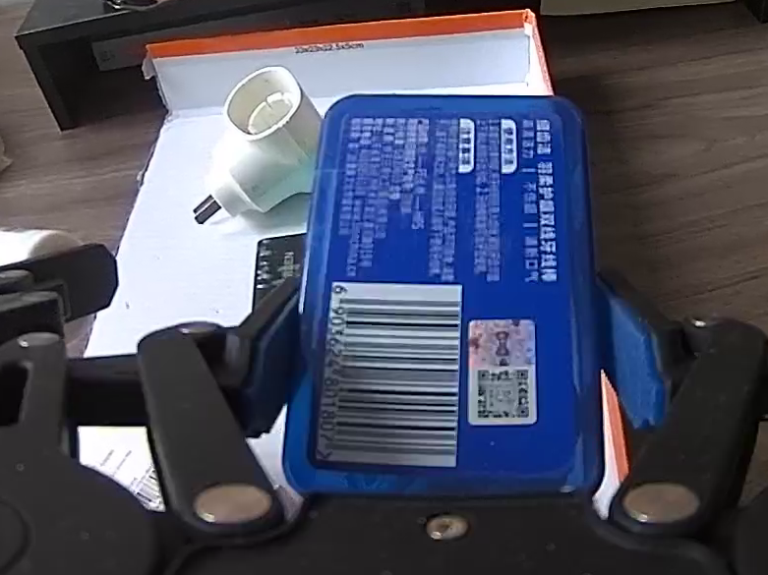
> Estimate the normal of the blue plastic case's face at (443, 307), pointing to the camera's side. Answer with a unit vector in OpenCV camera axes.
[-0.11, -0.38, -0.92]
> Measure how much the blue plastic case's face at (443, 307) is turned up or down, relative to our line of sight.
Up by 21 degrees
